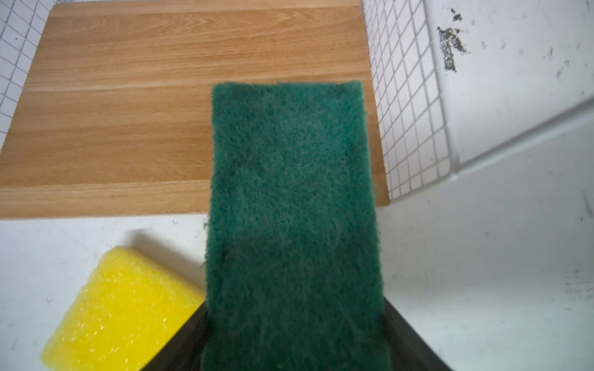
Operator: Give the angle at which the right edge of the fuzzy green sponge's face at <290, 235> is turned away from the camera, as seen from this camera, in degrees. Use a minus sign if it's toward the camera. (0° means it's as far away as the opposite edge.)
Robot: -1
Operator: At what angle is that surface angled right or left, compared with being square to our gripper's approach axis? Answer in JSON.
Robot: {"direction": "none", "degrees": 0}
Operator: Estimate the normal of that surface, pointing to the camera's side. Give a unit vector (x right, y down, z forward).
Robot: [0.01, -0.22, -0.98]
